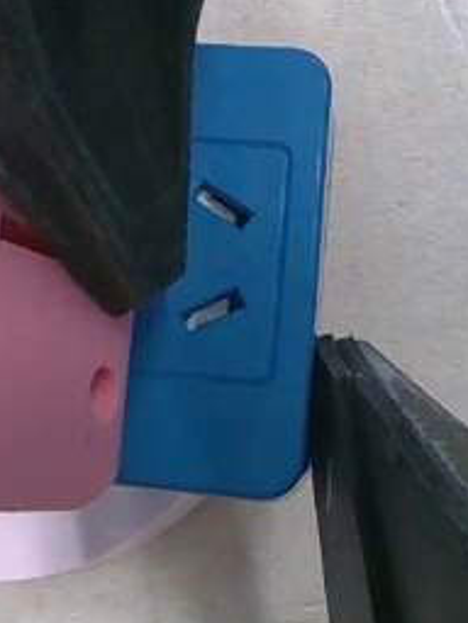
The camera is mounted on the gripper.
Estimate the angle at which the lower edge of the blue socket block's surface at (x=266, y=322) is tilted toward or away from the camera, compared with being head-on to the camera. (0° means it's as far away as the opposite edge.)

toward by 5°

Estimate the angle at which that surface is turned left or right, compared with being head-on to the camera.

left by 2°

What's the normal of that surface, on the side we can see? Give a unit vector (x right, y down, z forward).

(-0.06, -0.09, -0.99)

